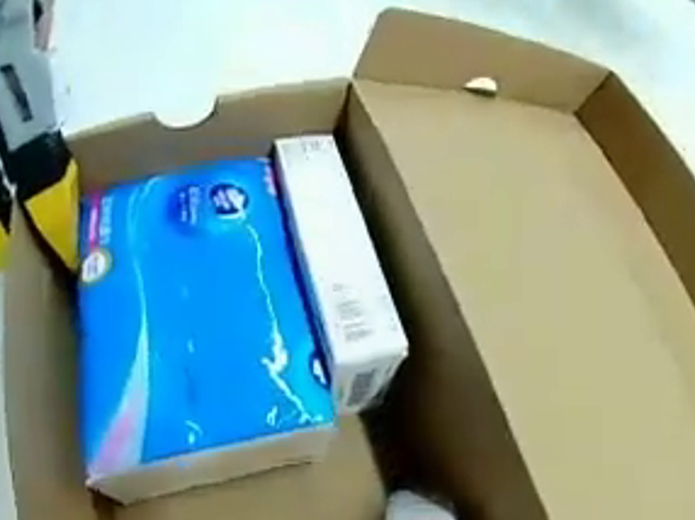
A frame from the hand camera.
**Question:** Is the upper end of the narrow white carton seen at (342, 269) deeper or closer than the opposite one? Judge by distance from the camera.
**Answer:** Deeper.

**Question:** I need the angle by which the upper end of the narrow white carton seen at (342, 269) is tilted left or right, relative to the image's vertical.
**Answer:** Left by 16 deg.

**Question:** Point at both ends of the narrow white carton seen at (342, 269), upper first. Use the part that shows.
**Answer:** (303, 132) and (382, 406)

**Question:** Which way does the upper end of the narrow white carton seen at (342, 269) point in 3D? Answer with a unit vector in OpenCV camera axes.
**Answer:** [-0.25, -0.82, 0.52]

